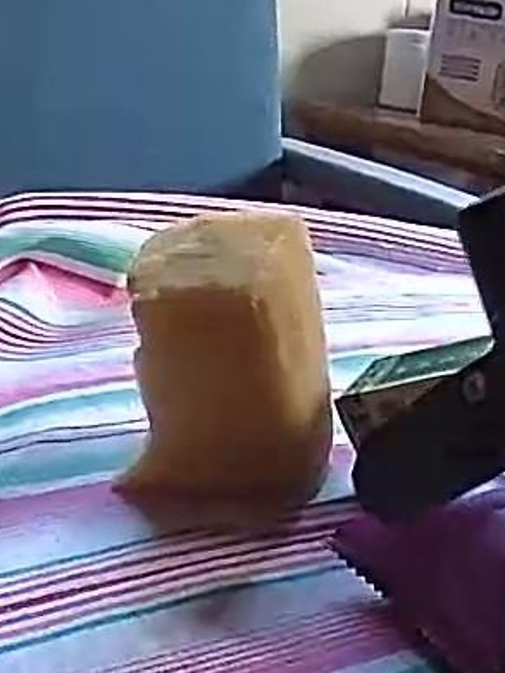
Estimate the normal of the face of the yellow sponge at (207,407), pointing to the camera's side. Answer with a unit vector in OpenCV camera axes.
x=-0.09, y=0.53, z=-0.84
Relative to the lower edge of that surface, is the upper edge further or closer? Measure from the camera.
closer
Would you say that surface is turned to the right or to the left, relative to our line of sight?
to the left
